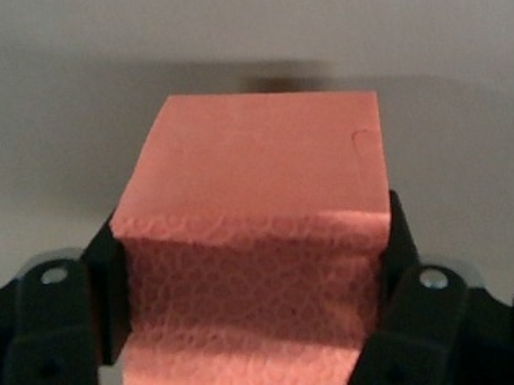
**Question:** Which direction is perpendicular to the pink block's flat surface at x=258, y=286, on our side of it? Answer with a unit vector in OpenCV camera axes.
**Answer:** (-0.07, 0.47, -0.88)

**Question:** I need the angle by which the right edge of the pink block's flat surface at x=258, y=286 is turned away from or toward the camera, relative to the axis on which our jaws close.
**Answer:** 0 degrees.

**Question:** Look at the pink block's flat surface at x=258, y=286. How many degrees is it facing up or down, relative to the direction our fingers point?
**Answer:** Down by 6 degrees.

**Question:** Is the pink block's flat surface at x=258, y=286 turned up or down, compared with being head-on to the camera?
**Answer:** Down.

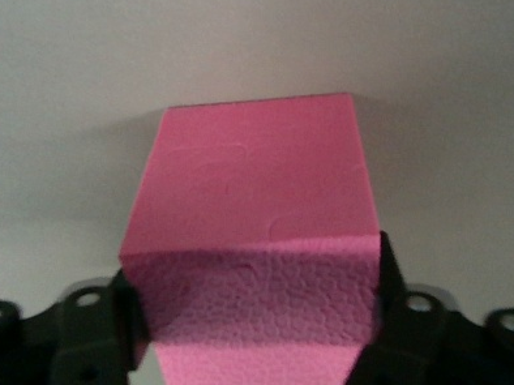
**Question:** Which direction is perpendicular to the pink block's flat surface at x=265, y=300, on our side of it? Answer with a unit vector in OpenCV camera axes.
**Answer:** (-0.06, 0.63, -0.77)

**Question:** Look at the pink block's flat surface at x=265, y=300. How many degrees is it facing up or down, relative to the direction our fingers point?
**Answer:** Down by 21 degrees.

